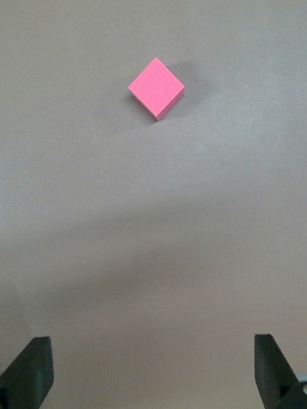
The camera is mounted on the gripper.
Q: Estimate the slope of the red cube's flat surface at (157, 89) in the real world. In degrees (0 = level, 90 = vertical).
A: 1 deg
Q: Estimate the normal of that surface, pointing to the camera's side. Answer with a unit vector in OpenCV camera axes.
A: [-0.09, 0.15, -0.98]
